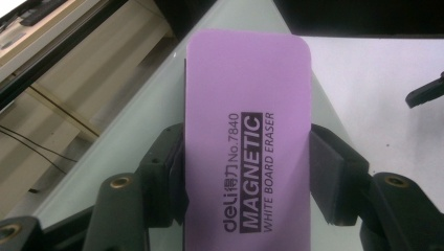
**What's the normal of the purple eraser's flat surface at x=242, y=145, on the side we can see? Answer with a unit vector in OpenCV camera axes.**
[0.11, -0.04, -0.99]

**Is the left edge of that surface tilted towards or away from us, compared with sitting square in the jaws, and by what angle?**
towards us by 6 degrees

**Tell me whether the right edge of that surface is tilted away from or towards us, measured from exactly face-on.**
away from us

